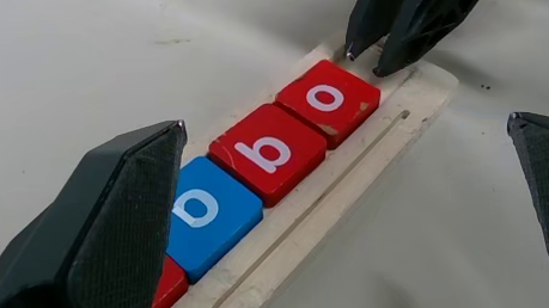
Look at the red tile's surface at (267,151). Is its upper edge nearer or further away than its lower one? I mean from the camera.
further away
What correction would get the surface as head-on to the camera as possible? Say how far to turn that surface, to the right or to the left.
0°
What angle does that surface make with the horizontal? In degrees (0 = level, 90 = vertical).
2°
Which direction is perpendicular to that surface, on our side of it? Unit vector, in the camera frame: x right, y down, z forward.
x=0.02, y=-0.63, z=-0.77
